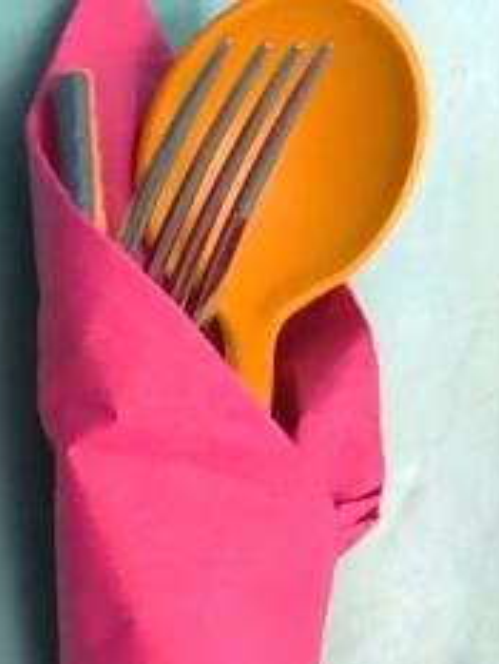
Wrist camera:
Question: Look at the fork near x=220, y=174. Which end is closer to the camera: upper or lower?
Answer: the lower end

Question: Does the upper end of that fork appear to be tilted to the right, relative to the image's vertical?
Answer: yes

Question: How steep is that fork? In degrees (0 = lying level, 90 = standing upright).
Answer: 14 deg

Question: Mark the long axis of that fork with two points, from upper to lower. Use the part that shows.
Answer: x=293, y=29 and x=155, y=304

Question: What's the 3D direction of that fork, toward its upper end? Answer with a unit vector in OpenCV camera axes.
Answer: (0.43, -0.88, 0.18)

